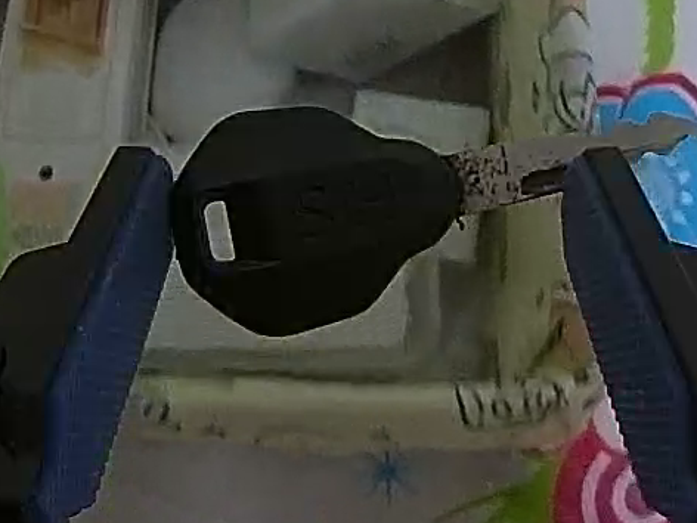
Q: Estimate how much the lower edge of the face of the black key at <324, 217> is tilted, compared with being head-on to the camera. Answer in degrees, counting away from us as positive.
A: 5
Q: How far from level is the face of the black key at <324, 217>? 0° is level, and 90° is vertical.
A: 21°
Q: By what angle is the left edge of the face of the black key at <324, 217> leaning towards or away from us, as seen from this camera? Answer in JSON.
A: {"direction": "towards", "degrees": 3}
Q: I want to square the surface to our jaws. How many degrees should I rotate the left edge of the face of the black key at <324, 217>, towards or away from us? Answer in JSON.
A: {"turn": "away", "degrees": 6}
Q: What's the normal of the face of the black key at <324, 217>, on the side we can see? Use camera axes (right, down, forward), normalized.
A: x=0.08, y=0.13, z=-0.99
